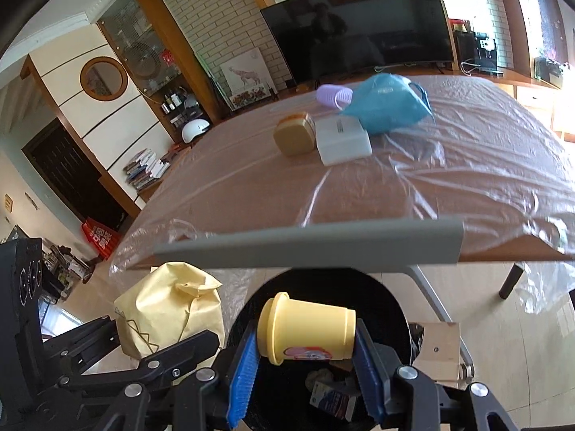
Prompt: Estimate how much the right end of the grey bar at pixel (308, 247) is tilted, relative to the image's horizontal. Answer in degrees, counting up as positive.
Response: 2

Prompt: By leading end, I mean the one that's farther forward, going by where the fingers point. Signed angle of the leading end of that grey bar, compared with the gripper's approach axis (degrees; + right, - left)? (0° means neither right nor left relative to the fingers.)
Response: -69

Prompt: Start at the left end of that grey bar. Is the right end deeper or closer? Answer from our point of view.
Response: Closer

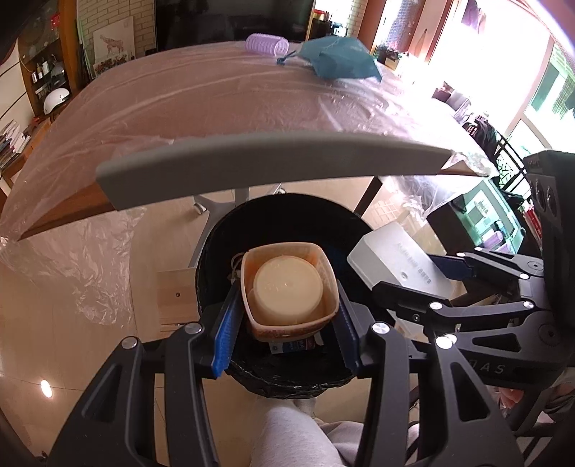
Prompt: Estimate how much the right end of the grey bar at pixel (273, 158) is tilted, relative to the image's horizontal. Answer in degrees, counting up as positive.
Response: 5

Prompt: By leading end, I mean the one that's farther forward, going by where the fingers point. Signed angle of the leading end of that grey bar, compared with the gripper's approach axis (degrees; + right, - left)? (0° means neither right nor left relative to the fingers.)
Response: 75

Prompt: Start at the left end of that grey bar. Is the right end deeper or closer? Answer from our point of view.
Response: Deeper

